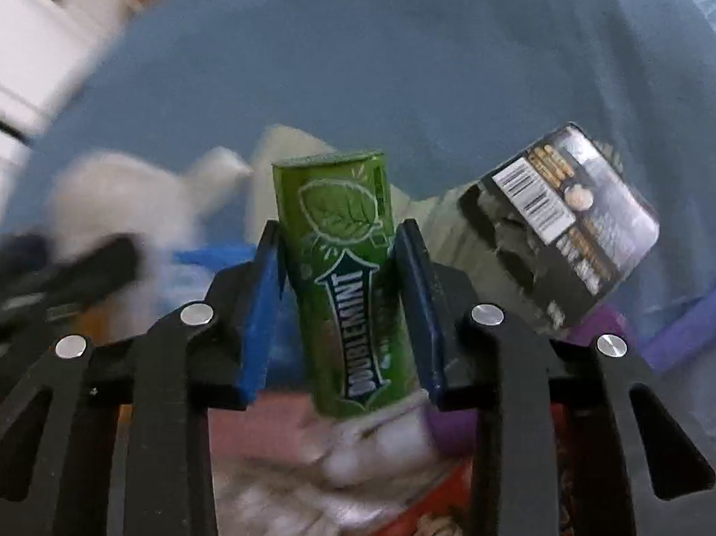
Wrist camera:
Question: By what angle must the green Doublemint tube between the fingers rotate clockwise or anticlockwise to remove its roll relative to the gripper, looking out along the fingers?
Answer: turn it 8 degrees clockwise

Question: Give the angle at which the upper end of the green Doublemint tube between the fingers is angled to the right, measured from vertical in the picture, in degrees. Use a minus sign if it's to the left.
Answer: -8

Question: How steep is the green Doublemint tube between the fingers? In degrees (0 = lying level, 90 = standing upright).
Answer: 29 degrees

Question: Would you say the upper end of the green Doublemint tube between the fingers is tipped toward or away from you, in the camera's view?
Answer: toward

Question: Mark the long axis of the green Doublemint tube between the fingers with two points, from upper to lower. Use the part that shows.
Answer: 328,152 and 365,416

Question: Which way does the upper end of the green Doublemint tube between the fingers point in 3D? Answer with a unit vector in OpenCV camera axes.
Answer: [-0.11, -0.90, -0.41]

